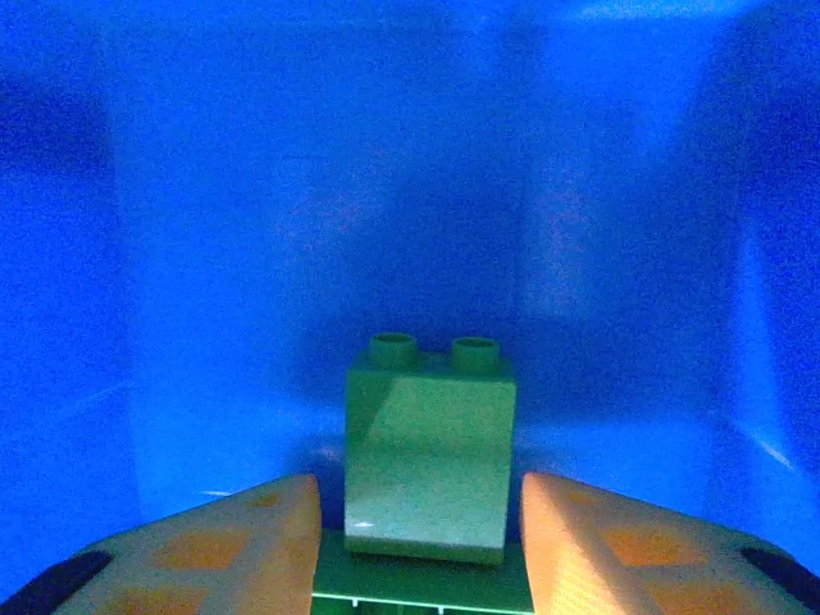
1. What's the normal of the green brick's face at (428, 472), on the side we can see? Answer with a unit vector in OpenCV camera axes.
(-0.12, 0.18, -0.98)
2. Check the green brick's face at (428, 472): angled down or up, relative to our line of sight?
down
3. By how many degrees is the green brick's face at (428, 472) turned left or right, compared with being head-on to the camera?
5° left
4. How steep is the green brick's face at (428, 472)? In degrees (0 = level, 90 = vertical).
3°
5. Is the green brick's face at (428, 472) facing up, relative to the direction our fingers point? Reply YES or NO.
YES
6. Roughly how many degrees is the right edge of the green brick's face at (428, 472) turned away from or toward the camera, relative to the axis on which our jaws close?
6° toward
